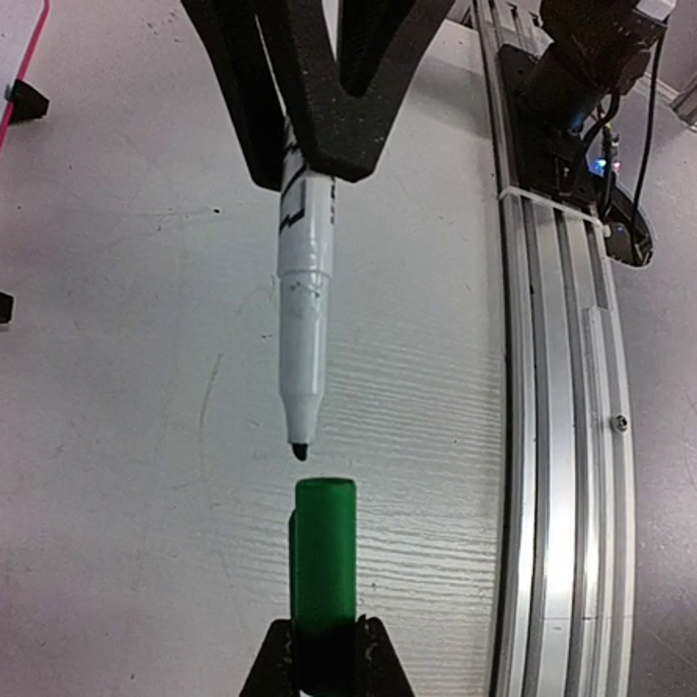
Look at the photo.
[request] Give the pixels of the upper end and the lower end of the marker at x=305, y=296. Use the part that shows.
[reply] x=311, y=132 and x=301, y=460
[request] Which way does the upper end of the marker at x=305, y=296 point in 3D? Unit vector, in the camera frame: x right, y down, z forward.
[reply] x=0.02, y=-1.00, z=0.06
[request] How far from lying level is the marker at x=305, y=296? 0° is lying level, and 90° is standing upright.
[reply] 21°
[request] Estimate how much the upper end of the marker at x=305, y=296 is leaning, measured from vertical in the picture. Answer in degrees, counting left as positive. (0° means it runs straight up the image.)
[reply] -2
